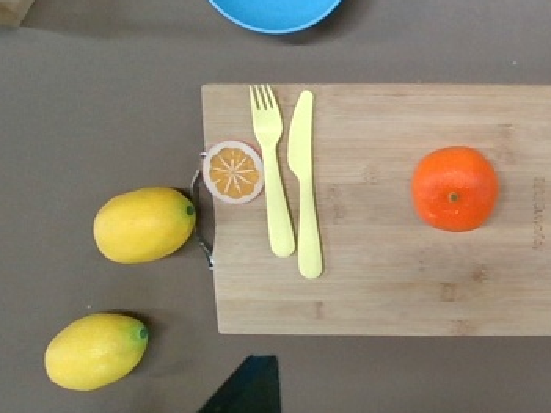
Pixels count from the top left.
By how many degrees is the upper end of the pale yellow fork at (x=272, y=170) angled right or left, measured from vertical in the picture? 6 deg left
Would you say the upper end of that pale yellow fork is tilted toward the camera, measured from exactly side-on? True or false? true
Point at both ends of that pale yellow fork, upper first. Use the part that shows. (x=263, y=84) and (x=282, y=257)
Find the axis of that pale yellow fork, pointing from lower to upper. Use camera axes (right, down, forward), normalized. x=-0.12, y=-0.97, z=-0.22
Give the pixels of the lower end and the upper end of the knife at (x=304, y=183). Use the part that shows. (x=312, y=277) and (x=297, y=90)
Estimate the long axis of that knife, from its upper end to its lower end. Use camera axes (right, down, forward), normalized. x=0.09, y=0.97, z=0.23
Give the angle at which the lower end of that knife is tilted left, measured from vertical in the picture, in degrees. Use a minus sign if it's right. -4
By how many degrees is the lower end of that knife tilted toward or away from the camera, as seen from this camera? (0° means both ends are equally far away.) 12 deg away
